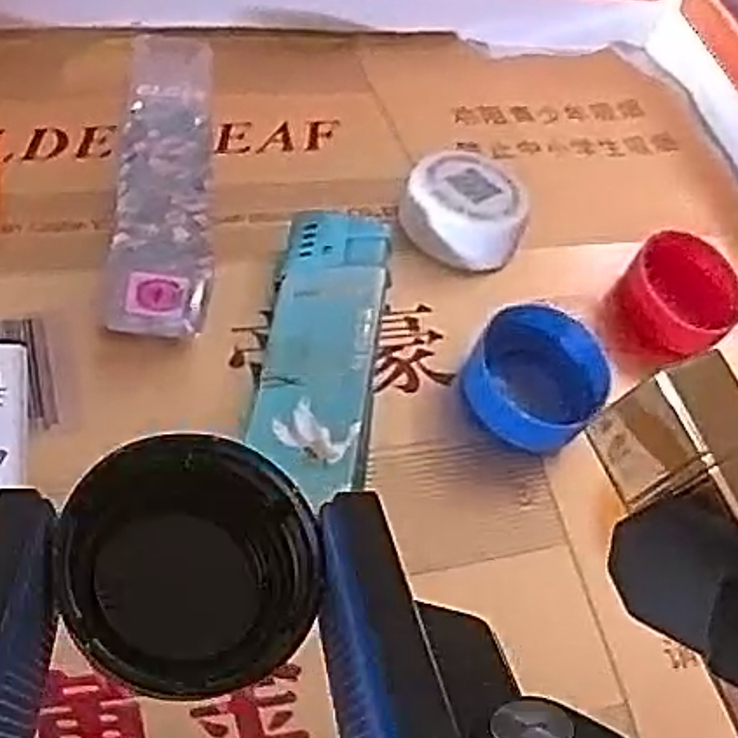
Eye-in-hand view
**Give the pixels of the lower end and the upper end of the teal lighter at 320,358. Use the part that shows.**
300,504 and 338,211

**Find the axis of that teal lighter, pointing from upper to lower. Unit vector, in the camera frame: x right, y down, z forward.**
(-0.08, 0.82, -0.57)

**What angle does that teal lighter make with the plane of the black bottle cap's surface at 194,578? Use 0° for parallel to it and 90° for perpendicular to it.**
35 degrees

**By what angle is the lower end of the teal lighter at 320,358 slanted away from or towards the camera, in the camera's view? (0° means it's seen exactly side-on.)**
36 degrees towards the camera

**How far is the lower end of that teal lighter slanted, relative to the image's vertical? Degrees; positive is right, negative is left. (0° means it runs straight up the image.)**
-7

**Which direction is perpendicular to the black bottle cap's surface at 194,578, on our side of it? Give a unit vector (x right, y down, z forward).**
(0.20, 0.04, -0.98)

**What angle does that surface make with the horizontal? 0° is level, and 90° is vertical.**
38 degrees

